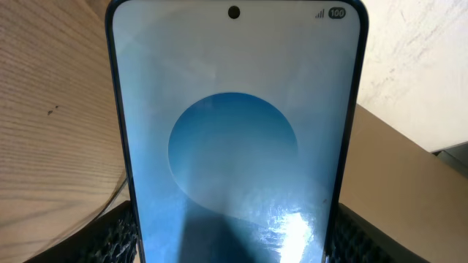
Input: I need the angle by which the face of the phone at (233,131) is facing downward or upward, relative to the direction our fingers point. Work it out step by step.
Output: Normal (right, down, forward): x=-0.05, y=0.31, z=-0.95
Fingers: x=0.01, y=-0.44, z=0.90
Result: upward by 8°
